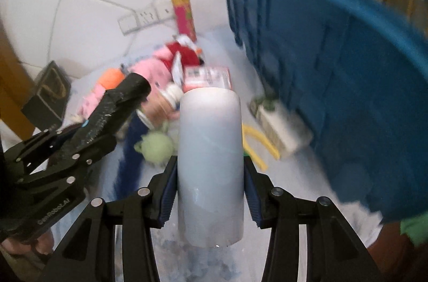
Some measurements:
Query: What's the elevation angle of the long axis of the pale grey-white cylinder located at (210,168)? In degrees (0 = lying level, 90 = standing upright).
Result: 19 deg
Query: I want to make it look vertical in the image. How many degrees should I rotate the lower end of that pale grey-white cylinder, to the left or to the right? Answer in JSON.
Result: {"turn": "left", "degrees": 3}
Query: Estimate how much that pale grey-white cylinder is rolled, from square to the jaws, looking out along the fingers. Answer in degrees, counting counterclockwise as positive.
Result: 3
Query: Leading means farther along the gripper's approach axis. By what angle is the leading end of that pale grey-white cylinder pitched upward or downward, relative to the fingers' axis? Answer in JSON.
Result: {"direction": "up", "degrees": 58}
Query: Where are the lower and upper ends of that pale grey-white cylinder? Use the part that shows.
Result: (215,247) and (206,87)
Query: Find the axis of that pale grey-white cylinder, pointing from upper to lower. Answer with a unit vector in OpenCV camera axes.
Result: (0.05, 0.99, -0.15)
